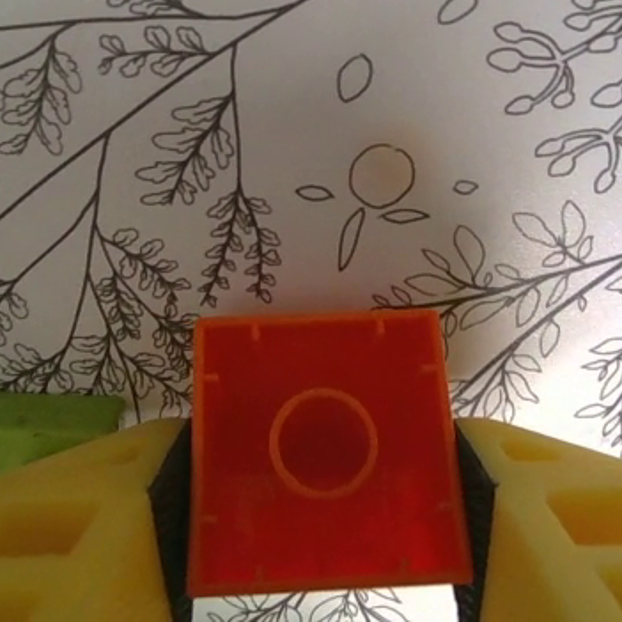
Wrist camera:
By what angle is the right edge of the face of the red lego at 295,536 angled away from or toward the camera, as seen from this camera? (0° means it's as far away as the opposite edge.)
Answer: away by 2 degrees
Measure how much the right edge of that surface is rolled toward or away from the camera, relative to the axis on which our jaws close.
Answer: away by 4 degrees
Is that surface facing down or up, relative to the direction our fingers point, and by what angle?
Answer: up by 43 degrees
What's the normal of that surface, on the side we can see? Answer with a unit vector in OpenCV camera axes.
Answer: [0.05, -0.14, -0.99]
